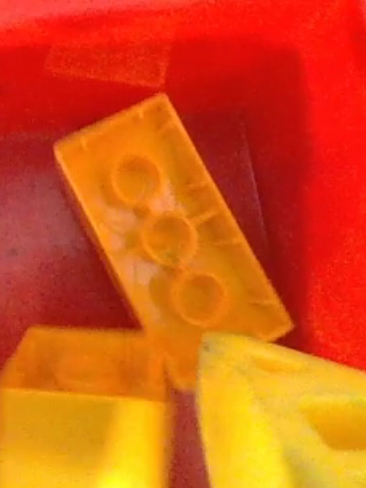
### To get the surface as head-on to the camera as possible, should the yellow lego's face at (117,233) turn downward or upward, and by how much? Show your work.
Normal (right, down, forward): x=0.31, y=-0.14, z=-0.94
Result: Turn it downward by 9 degrees.

